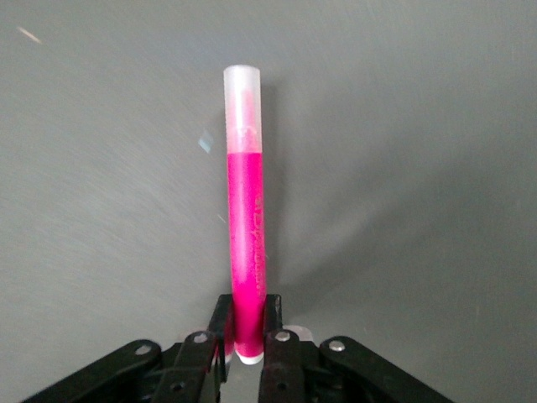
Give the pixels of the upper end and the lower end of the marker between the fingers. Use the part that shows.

(241, 65) and (250, 364)

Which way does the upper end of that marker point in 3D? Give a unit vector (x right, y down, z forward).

[-0.02, -1.00, -0.09]

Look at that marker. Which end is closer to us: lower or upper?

The upper end

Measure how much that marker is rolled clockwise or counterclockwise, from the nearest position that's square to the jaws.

0°

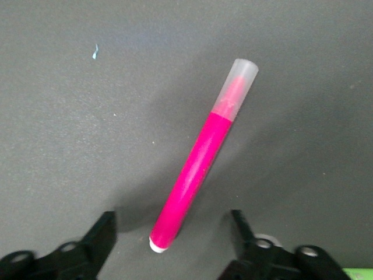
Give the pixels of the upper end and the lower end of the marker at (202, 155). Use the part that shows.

(248, 60) and (155, 252)

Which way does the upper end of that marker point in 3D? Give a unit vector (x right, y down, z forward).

[0.42, -0.90, -0.09]

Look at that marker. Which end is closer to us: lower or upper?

The upper end

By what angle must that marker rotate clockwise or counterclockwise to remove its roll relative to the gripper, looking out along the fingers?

Turn it counterclockwise by 26°

